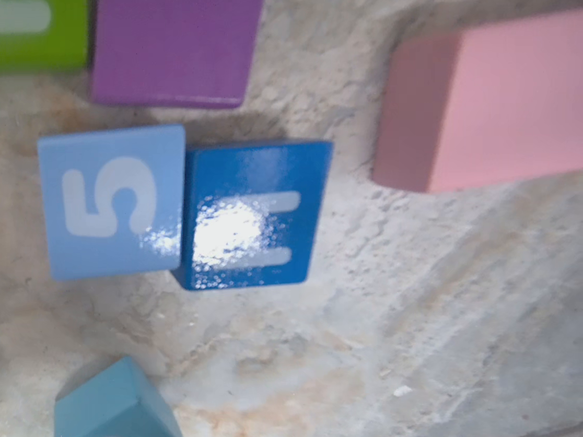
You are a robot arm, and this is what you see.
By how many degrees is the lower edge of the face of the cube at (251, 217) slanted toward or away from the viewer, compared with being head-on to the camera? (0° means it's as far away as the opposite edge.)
18° away from the viewer
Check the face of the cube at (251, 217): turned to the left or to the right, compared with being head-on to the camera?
to the right
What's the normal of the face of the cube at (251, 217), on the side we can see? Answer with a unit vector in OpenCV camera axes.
x=0.53, y=0.28, z=-0.80
